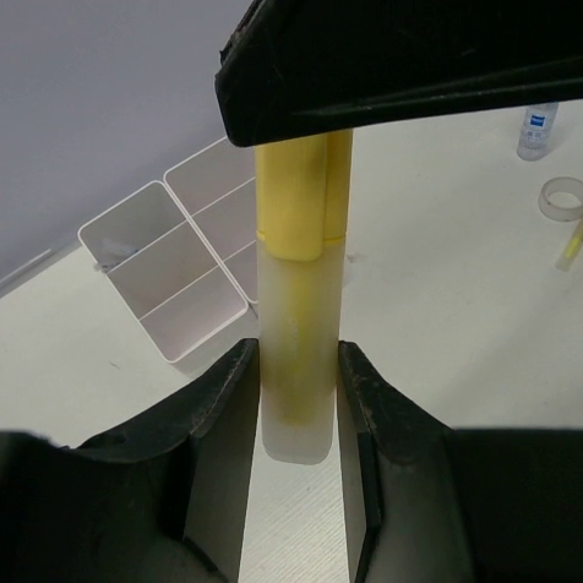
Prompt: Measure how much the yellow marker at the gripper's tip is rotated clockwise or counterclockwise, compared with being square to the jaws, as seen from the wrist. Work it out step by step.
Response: Ends: upper <304, 128>; lower <294, 463>
Axis, lower to upper (right, down, forward): x=0.02, y=-0.84, z=-0.54
Fingers: x=0.04, y=-0.77, z=0.64
Result: Clockwise by 3°.

